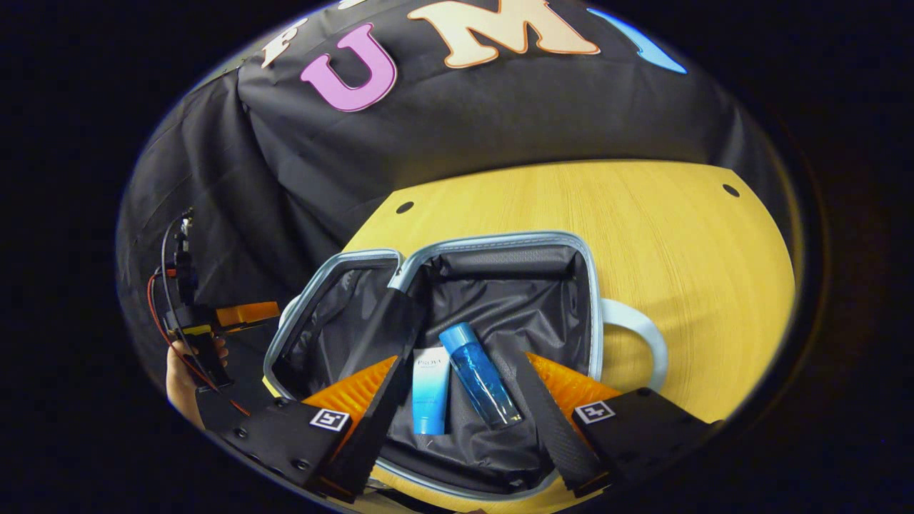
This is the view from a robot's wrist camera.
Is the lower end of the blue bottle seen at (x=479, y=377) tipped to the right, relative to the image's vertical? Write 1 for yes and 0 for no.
1
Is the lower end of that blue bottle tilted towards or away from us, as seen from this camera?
Towards us.
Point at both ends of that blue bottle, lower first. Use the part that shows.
(x=507, y=427) and (x=452, y=326)
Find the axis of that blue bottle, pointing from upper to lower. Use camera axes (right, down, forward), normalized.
(0.37, 0.60, -0.71)
